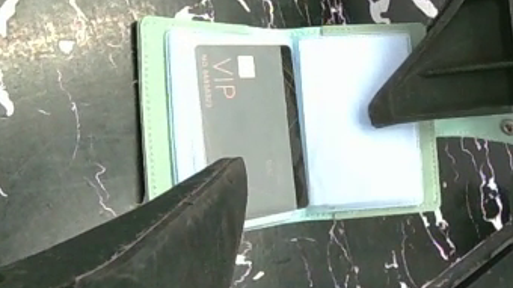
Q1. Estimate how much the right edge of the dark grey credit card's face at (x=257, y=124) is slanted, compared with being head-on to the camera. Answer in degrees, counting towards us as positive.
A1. -29

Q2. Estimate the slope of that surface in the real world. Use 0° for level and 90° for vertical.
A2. 2 degrees

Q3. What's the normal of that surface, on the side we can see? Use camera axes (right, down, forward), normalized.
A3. x=0.49, y=-0.07, z=-0.87

